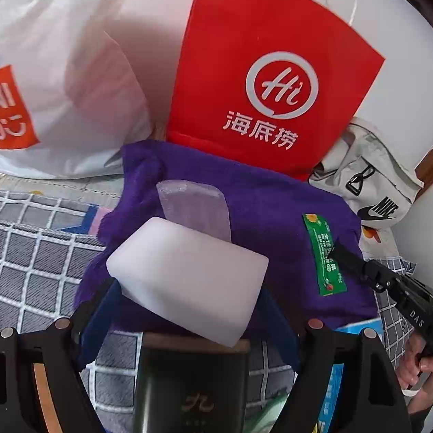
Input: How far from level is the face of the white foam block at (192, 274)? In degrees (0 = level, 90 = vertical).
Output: 18°.
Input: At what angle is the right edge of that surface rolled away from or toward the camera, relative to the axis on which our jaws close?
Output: 1° away.
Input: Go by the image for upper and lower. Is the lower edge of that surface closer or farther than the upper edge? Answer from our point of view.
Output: Closer.
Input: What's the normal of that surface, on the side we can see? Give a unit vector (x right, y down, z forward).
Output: x=0.13, y=-0.72, z=-0.68
